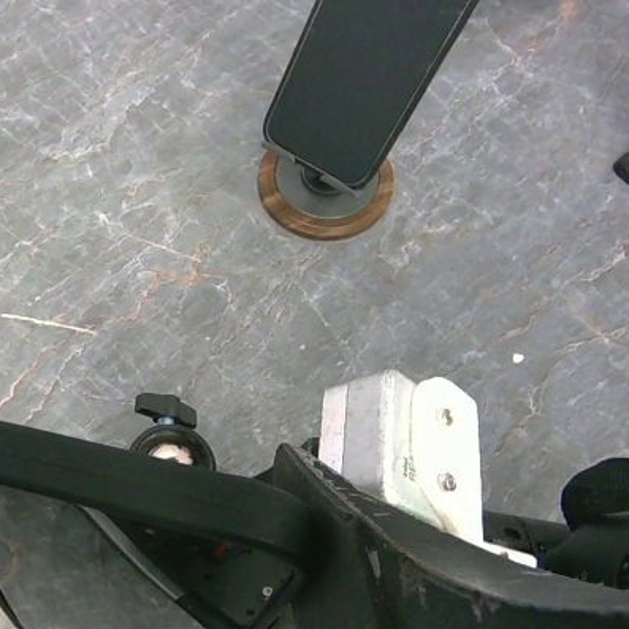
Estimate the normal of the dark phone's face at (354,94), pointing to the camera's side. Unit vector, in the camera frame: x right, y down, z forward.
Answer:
x=-0.31, y=0.36, z=-0.88
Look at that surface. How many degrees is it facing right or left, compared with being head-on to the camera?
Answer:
Left by 15 deg.
